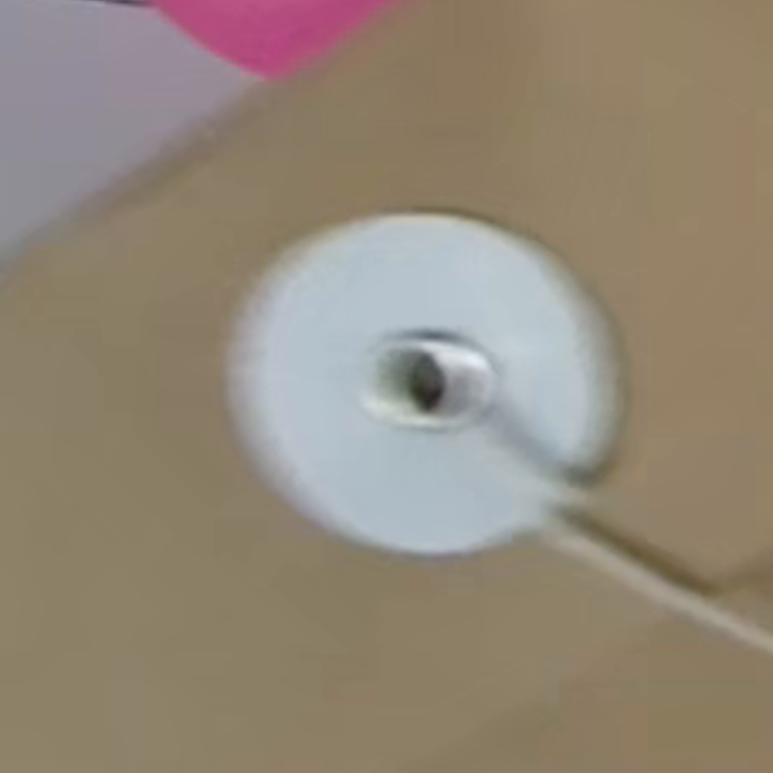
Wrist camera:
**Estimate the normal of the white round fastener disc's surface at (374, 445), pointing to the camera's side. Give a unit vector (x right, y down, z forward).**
x=-0.49, y=0.48, z=-0.73

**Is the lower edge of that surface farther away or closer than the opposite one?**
farther away

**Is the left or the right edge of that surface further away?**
the left edge

